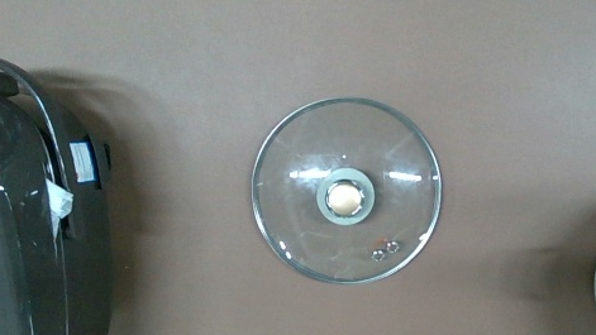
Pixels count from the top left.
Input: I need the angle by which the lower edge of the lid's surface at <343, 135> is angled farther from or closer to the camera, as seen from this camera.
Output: 0 degrees.
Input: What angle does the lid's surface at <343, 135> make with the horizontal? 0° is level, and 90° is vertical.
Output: 0 degrees.
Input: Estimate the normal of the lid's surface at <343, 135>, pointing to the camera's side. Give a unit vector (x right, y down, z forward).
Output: (-0.14, 0.06, -0.99)
